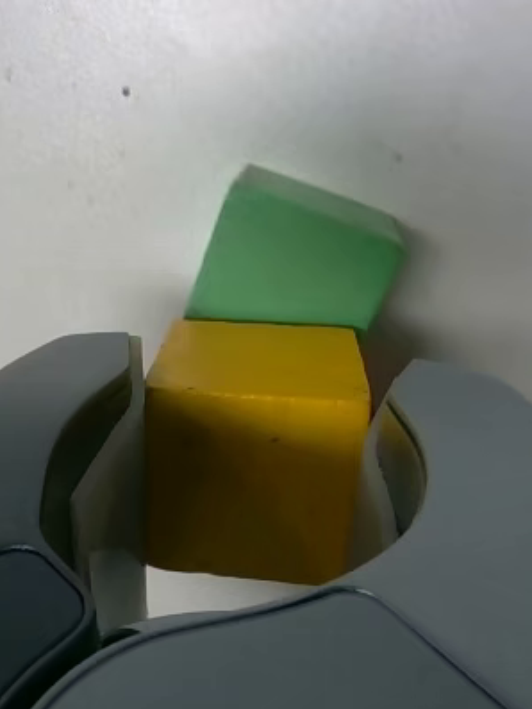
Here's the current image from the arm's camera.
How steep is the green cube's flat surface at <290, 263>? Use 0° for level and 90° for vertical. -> 13 degrees
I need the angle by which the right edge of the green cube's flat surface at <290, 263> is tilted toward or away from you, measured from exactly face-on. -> Away by 5 degrees
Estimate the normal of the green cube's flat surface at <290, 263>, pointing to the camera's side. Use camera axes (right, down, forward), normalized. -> x=0.06, y=0.15, z=-0.99
